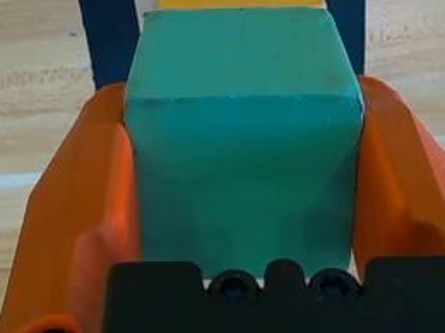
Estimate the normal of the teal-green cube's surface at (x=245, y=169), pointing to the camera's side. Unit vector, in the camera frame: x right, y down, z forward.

(0.02, 0.56, -0.83)

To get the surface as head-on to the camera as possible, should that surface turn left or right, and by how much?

turn it 4° left

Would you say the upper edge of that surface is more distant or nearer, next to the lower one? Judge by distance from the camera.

nearer

